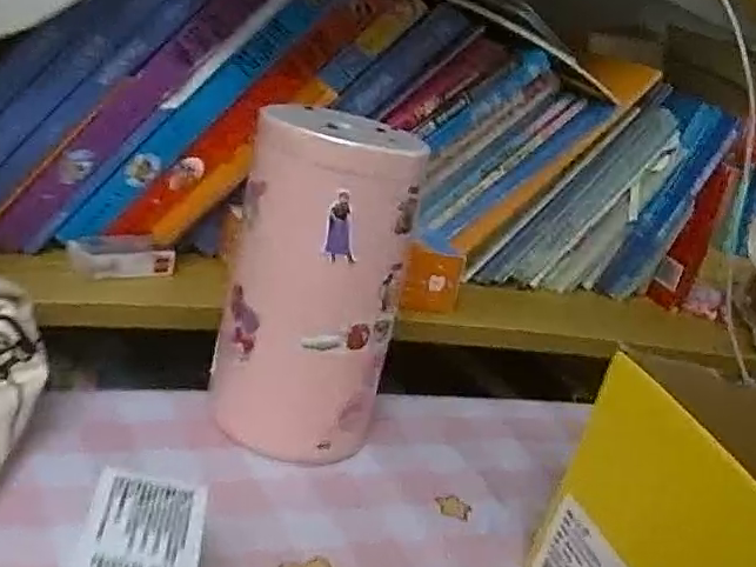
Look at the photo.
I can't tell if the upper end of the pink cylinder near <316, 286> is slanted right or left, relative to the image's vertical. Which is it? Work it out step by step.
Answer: Ends: upper <340, 113>; lower <285, 460>
Result: right
